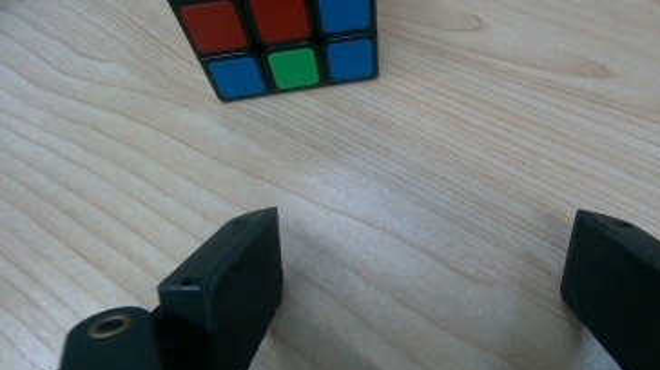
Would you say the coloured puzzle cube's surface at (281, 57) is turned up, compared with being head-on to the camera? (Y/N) N
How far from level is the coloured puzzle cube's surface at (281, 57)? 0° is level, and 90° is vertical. 87°.
